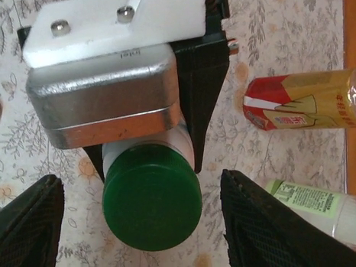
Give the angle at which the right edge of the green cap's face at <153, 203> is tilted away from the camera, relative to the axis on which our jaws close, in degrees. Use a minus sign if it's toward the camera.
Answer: 0
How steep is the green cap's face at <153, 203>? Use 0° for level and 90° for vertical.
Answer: 33°
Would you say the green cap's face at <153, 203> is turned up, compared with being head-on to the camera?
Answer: no
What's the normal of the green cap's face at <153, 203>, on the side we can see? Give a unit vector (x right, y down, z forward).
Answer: x=0.12, y=0.34, z=-0.93
